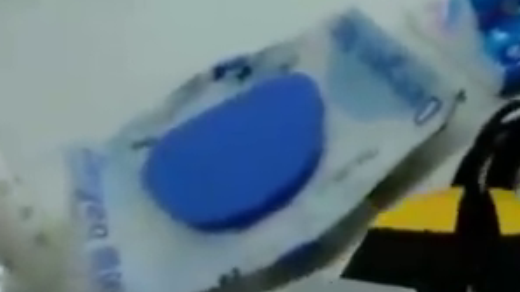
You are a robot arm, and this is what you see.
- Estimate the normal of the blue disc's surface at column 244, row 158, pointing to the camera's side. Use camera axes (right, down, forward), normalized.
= x=-0.33, y=-0.59, z=-0.74
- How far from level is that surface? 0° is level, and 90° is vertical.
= 2°
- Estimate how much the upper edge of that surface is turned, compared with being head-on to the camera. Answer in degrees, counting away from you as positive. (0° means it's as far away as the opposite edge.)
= 37
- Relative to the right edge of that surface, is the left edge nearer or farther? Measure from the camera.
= farther
